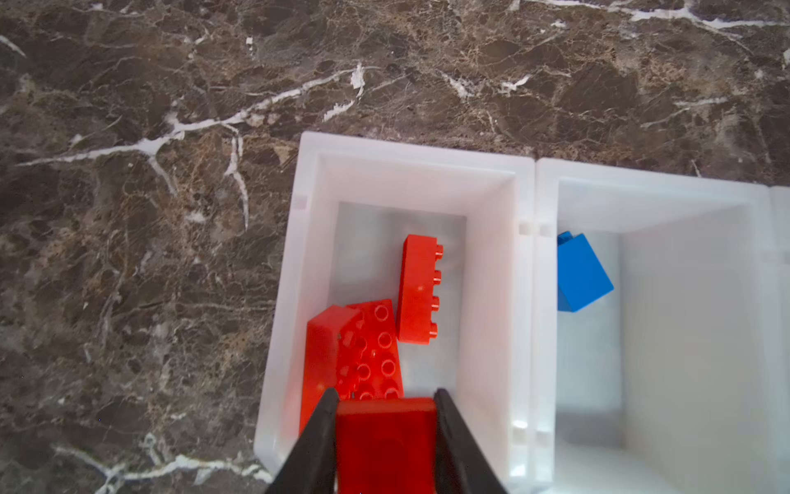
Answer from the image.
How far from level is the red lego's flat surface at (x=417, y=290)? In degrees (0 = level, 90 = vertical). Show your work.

Normal (right, down, forward): (0.02, -0.13, -0.99)
Up: (0.05, -0.15, -0.99)
Result: 2 degrees.

